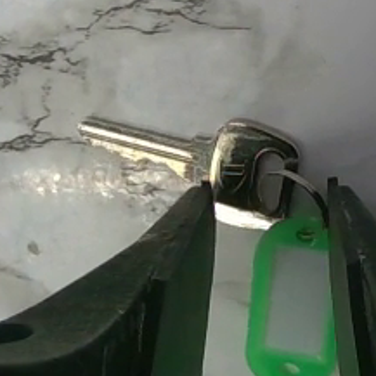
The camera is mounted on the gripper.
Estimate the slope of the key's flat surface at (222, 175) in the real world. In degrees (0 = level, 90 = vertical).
3°
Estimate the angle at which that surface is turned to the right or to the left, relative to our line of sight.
To the left by 23°
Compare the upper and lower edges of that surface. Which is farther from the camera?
The lower edge
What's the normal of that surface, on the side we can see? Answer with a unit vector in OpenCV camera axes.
(-0.40, 0.39, -0.83)
